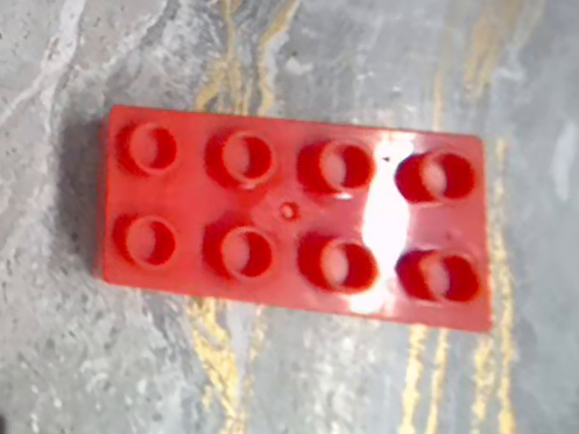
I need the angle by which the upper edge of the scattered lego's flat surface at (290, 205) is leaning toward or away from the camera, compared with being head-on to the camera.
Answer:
3° away
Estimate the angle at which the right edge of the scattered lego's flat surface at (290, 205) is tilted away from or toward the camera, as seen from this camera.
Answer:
20° away
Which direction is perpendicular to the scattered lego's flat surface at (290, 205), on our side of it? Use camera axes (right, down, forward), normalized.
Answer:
[0.34, -0.03, -0.94]
